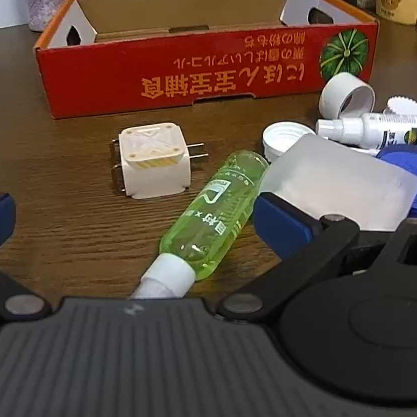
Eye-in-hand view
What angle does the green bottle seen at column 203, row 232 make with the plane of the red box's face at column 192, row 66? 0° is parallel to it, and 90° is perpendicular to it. 50°
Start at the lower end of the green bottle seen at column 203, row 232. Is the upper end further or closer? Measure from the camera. Further
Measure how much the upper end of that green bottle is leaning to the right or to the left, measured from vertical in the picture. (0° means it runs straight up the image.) Right by 36°
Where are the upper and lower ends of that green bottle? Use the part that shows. column 257, row 154 and column 145, row 307
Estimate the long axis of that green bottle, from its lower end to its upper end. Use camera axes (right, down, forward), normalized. [0.50, -0.68, 0.54]
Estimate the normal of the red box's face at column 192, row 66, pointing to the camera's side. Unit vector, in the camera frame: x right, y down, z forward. [0.18, 0.74, -0.65]
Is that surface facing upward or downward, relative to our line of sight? Down
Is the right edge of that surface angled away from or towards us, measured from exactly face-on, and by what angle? Away by 10°
